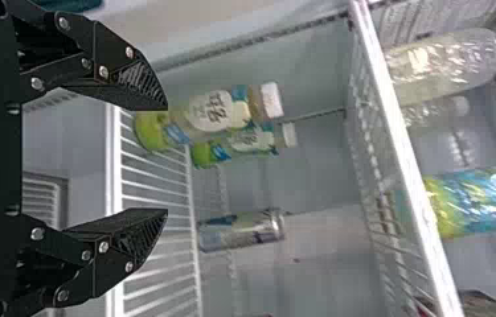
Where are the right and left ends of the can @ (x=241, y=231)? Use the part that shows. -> (x=283, y=224) and (x=198, y=237)
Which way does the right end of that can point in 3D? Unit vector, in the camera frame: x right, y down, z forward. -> [0.96, -0.19, -0.20]
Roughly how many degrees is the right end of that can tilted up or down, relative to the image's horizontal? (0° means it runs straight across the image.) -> 9° up
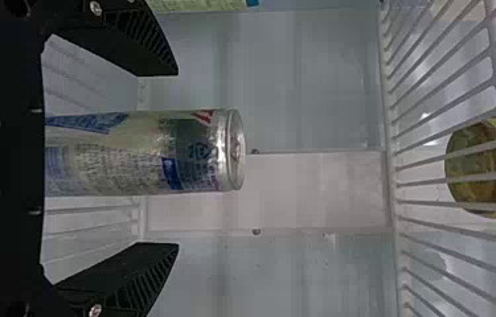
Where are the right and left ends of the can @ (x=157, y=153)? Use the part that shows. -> (x=245, y=152) and (x=43, y=155)
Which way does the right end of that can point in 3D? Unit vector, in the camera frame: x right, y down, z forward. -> [1.00, -0.01, -0.09]
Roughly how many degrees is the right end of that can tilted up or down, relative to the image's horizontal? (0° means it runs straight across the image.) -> 1° up
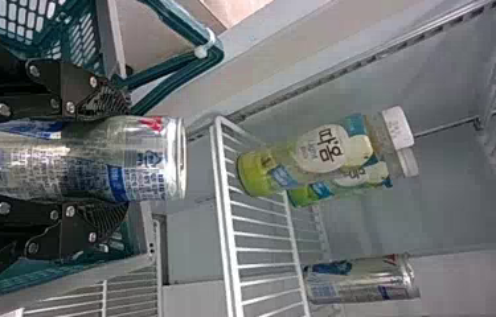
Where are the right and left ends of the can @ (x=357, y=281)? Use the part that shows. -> (x=414, y=275) and (x=306, y=286)
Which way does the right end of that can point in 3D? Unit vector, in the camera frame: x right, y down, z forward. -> [0.87, -0.30, -0.39]
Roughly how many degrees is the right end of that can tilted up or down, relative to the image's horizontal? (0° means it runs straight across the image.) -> 6° up
